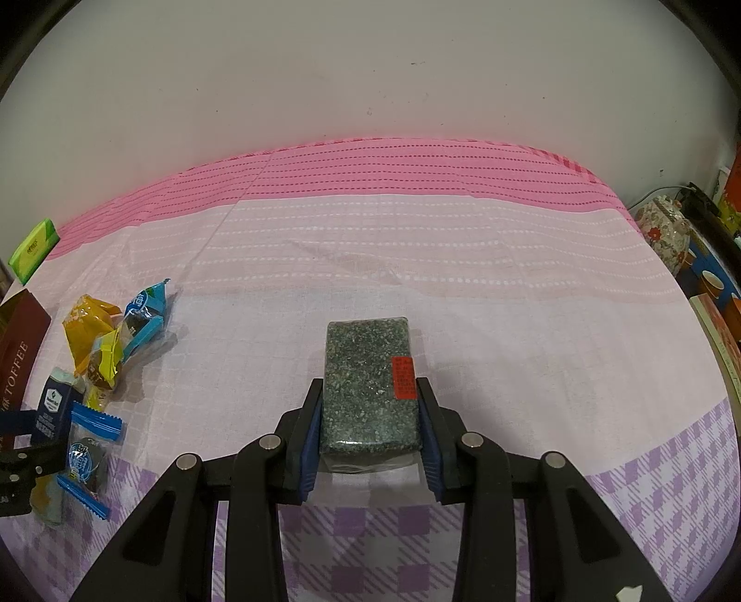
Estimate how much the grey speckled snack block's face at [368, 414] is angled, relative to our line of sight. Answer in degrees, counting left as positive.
3
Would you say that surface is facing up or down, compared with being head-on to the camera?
up
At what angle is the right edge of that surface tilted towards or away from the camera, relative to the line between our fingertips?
3° towards
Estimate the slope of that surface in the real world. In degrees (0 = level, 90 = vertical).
2°
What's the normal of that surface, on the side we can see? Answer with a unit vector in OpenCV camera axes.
x=-0.04, y=-0.67, z=-0.74
